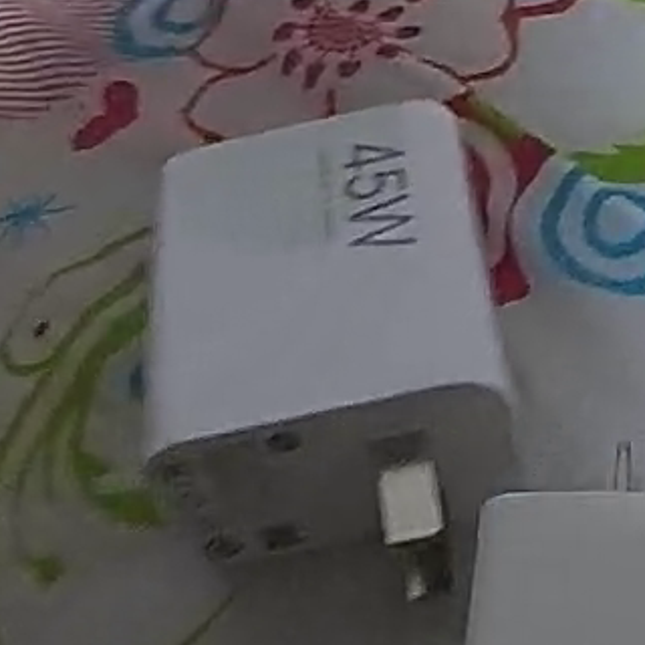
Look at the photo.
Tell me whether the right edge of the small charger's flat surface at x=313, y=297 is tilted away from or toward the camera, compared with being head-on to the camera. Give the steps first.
Normal (right, down, forward): x=-0.27, y=-0.65, z=-0.71
Result: toward the camera
